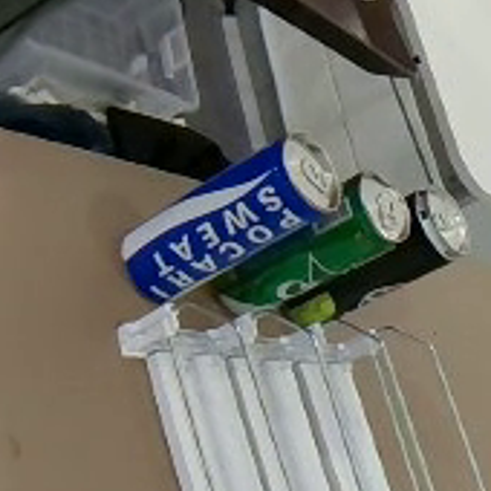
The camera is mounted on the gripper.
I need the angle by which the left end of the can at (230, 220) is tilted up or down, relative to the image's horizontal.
29° down.
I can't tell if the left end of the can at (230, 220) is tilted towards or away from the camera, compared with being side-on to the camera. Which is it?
Away.
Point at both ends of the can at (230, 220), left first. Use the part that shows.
(129, 277) and (333, 165)
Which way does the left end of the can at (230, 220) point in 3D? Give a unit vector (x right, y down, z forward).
x=-0.78, y=0.40, z=0.47
